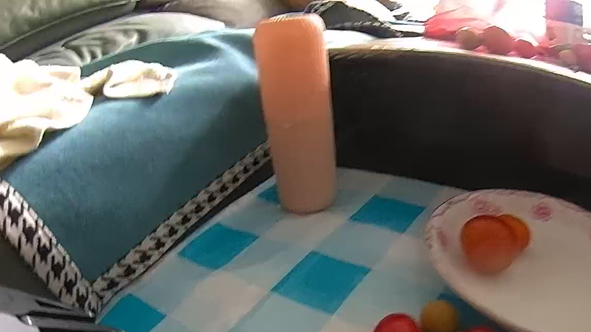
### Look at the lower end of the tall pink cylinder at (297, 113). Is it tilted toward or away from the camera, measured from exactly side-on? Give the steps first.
Ends: lower (309, 214); upper (285, 15)
Axis, upper to lower (right, down, forward): x=0.12, y=0.92, z=0.37
Result: away

